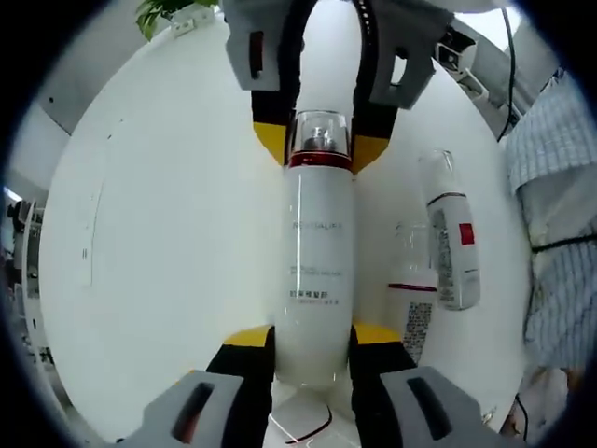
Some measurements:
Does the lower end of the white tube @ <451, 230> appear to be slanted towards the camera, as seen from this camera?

yes

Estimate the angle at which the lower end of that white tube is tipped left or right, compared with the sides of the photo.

11° right

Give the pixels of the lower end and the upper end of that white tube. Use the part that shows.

<458, 310> and <429, 152>

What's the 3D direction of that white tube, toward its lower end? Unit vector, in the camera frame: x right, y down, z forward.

(0.02, 0.95, -0.30)

